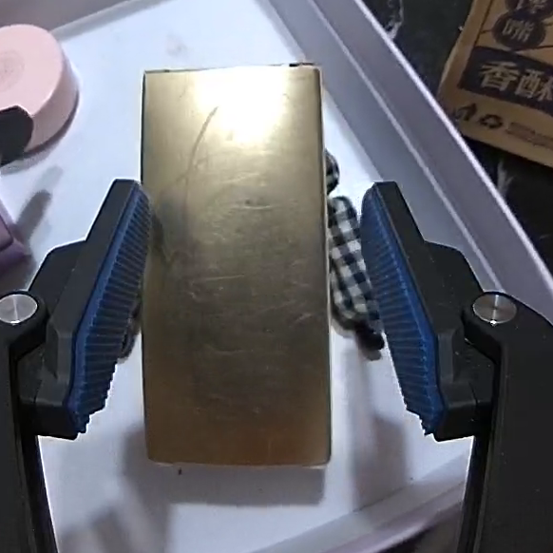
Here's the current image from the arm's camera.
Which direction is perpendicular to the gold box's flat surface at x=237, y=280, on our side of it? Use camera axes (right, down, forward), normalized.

x=-0.02, y=0.07, z=-1.00

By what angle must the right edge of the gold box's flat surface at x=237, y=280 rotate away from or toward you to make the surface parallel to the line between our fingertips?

Turn it 3 degrees away from me.

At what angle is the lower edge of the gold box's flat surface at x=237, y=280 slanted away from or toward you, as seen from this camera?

4 degrees away from me.

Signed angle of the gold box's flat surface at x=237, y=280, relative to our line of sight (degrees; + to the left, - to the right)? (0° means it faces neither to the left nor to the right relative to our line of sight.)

5

